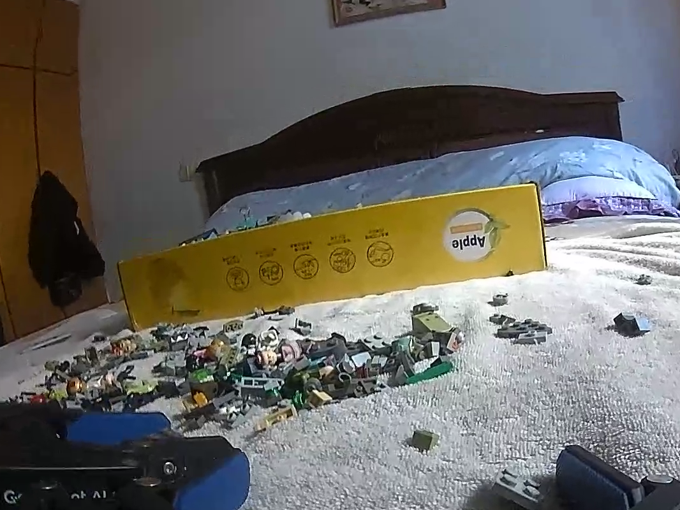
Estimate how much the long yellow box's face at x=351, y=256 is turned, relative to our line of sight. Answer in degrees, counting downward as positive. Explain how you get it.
Normal (right, down, forward): x=-0.15, y=0.14, z=-0.98
Result: 8
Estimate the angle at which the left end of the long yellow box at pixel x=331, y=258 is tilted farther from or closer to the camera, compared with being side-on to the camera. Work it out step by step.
Ends: left x=123, y=299; right x=543, y=229
Axis, right to left (right, down, forward): x=-0.97, y=0.16, z=0.18
Result: farther from the camera by 14°
